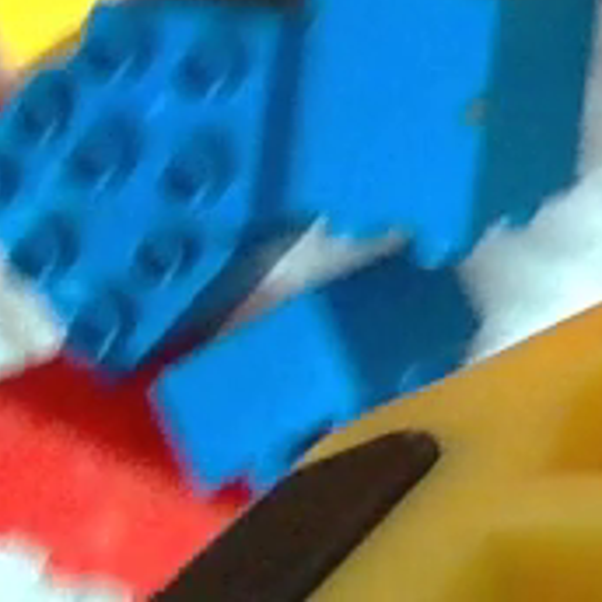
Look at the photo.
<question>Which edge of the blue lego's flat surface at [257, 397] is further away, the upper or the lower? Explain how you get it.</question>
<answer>Normal (right, down, forward): [-0.60, 0.24, -0.76]
Result: the lower edge</answer>
